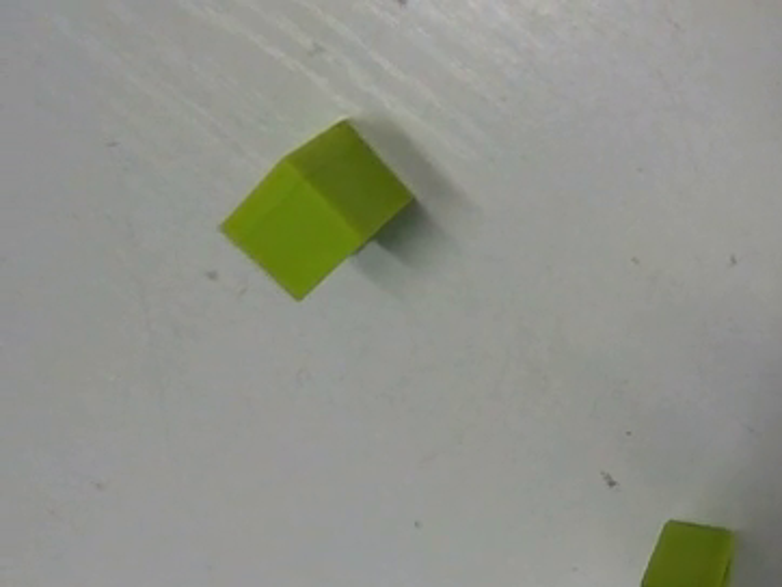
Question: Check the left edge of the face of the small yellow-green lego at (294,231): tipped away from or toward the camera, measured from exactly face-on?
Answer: away

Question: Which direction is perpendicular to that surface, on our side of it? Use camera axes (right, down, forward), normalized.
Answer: (-0.40, 0.42, -0.82)

